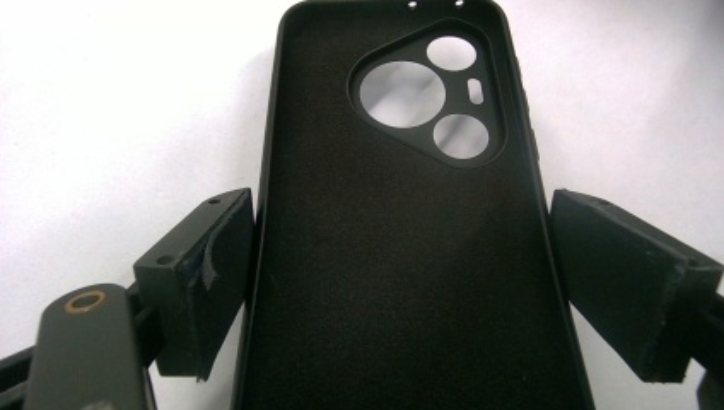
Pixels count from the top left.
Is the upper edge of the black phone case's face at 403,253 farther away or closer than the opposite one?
Farther away.
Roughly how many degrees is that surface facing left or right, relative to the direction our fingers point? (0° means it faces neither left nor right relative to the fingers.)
Left by 1°.
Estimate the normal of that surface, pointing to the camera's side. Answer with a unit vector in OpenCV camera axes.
x=-0.01, y=-0.43, z=-0.90
